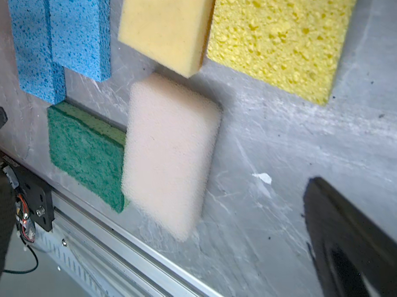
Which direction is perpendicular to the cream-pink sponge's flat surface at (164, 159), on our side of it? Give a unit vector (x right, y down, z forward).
[-0.50, 0.46, -0.74]
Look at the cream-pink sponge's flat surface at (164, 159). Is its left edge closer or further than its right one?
Further
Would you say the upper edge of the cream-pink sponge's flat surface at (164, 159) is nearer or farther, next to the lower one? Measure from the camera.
Nearer
